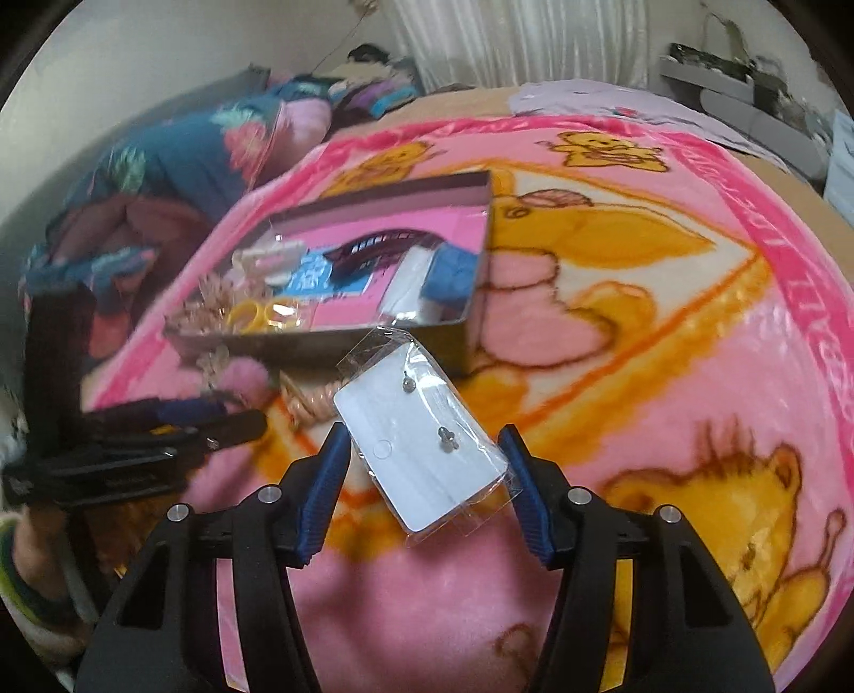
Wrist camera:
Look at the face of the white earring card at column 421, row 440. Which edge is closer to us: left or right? the right edge
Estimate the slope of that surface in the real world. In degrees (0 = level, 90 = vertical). 11°
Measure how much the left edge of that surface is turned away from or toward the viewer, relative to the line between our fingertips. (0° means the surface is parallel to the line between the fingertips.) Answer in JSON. {"direction": "away", "degrees": 16}
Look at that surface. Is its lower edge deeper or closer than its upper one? closer
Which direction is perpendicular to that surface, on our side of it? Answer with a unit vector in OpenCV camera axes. [-0.27, -0.49, -0.83]
